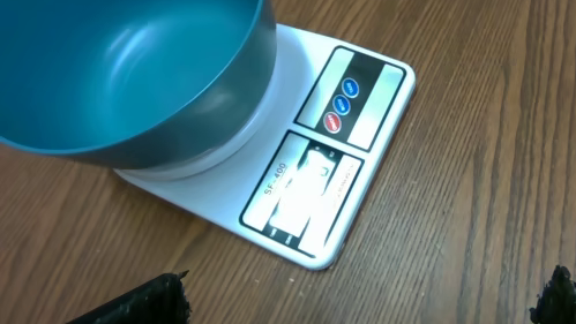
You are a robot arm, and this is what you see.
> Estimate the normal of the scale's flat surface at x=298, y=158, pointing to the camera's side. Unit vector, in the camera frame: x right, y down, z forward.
(-0.25, -0.35, -0.90)
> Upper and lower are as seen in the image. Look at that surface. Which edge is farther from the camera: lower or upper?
the upper edge
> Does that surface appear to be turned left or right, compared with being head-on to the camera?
left
